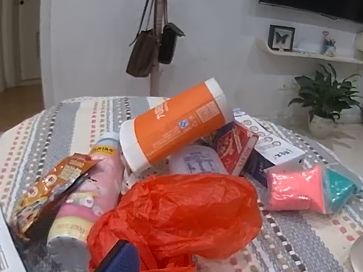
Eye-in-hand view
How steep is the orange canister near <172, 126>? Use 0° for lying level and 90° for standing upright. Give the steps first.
Ends: left <120, 158>; right <226, 96>
Axis, right to left (right, down, forward): (-0.87, 0.50, 0.00)
Up: (0.04, -0.87, -0.48)
Result: 28 degrees
